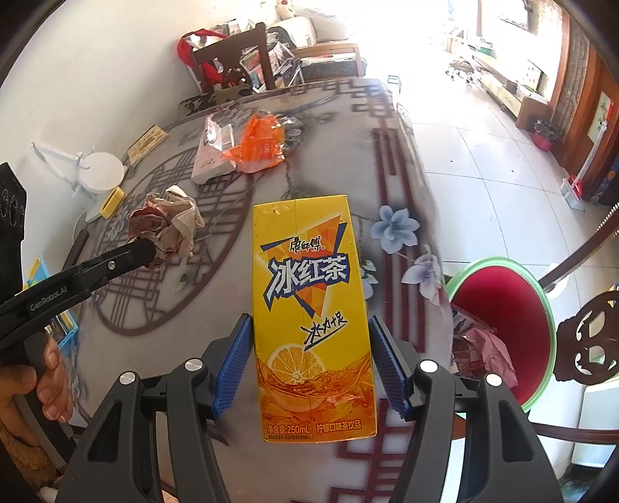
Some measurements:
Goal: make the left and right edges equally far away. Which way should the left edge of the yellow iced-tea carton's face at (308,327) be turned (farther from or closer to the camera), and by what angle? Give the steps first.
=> Normal (right, down, forward): (-0.09, -0.38, -0.92)
Result: turn it closer to the camera by 5°
